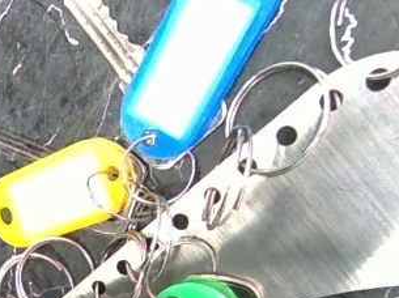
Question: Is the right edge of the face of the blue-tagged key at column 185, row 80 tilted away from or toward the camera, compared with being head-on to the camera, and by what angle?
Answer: toward by 20°

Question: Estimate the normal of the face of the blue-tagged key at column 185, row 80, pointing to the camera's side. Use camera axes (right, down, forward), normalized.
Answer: [-0.31, -0.03, -0.95]

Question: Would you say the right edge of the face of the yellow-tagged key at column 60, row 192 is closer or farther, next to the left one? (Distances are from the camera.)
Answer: closer

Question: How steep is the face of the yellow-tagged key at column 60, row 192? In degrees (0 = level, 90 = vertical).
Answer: 5°

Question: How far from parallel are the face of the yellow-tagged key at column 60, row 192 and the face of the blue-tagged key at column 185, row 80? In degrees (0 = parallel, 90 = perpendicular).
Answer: 2°

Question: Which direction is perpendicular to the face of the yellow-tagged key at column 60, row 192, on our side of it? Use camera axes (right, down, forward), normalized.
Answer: [-0.34, -0.05, -0.94]

